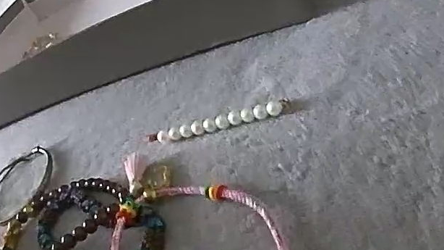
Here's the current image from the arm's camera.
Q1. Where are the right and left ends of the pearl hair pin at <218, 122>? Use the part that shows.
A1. <290, 105> and <147, 141>

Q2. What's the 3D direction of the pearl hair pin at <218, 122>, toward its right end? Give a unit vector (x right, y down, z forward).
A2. x=0.89, y=-0.22, z=-0.40

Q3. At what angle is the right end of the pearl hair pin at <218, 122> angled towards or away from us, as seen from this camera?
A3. 25 degrees towards

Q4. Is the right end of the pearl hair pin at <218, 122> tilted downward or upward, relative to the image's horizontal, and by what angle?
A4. 14 degrees up

